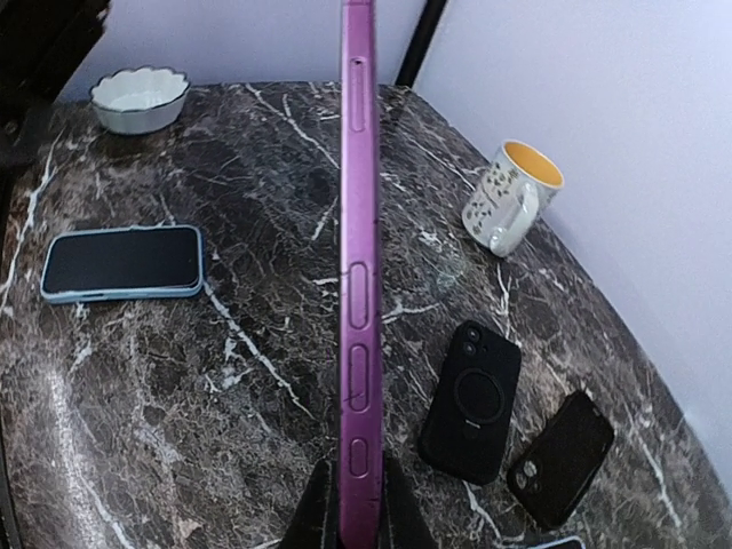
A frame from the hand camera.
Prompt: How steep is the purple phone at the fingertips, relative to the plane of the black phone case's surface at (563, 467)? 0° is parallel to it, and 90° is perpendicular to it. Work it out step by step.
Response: Ends: upper (359, 0); lower (360, 548)
Axis, lower to upper (right, down, forward): [0.00, -0.99, 0.15]
Other normal: [0.28, -0.62, -0.73]
Result: 30°

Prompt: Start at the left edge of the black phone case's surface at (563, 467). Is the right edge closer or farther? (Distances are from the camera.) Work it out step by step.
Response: Normal (right, down, forward): [0.28, -0.62, -0.73]
Result: Farther

